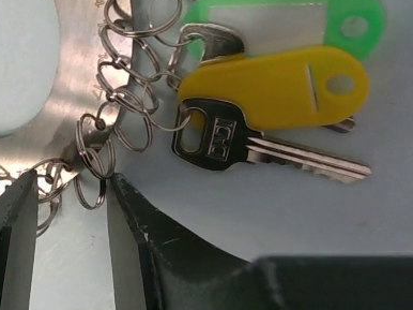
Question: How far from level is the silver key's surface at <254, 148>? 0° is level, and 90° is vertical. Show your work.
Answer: Normal (right, down, forward): x=-0.19, y=0.37, z=-0.91
Up: x=-0.24, y=0.29, z=-0.93
Result: 6 degrees

